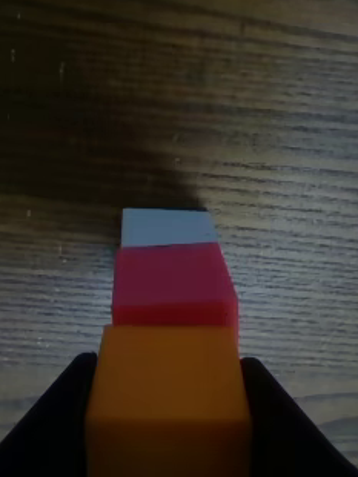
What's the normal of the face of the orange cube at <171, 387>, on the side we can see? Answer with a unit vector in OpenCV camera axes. (0.01, -0.88, -0.48)
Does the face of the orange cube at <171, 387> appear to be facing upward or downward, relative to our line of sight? Upward
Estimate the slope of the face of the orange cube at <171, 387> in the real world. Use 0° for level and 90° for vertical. 85 degrees
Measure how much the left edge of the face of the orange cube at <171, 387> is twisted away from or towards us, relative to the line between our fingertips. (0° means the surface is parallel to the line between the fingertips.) 1 degree towards us
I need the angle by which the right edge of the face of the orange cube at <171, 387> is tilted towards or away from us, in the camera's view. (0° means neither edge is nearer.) 1 degree away from us
